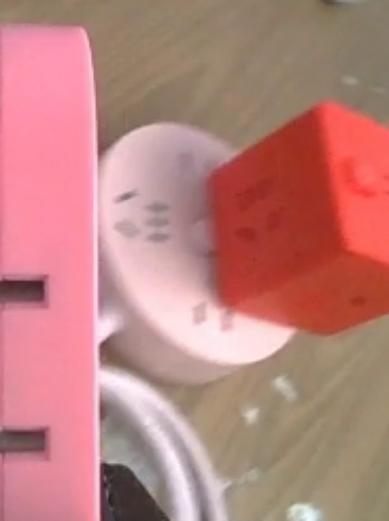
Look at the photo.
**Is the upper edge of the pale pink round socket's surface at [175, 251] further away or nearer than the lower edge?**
Further away.

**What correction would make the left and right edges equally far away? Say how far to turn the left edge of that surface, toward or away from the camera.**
Turn it away from the camera by 41 degrees.

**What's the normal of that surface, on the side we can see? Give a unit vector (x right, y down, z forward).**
[0.62, -0.38, -0.68]

